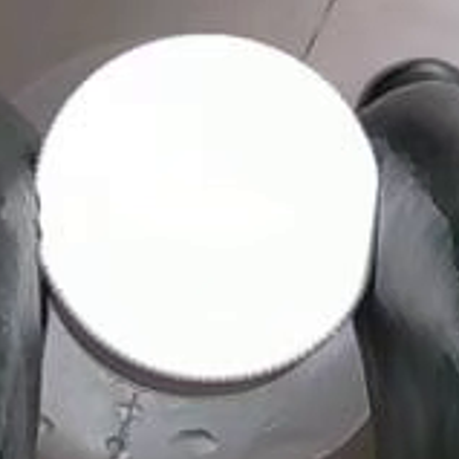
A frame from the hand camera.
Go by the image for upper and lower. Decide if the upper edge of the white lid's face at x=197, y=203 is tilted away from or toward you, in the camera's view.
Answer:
Away from me
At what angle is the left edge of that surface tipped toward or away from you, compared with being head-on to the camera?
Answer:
4 degrees toward me
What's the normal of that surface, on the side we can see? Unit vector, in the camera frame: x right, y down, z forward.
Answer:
[0.09, -0.33, -0.94]
